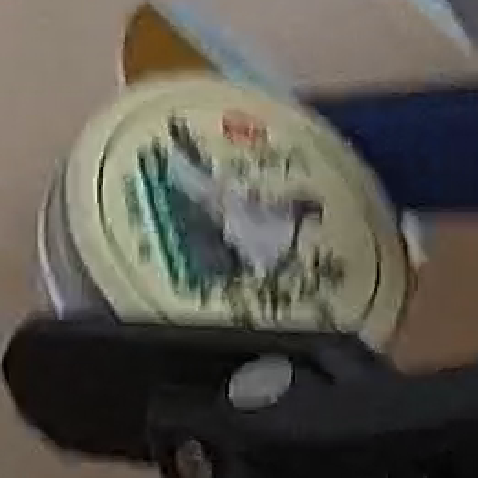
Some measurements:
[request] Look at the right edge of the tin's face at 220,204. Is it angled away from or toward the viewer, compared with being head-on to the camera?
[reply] away
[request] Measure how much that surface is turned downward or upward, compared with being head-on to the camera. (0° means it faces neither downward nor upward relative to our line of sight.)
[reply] up by 40°
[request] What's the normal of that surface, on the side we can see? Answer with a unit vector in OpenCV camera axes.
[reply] [0.30, -0.59, -0.75]
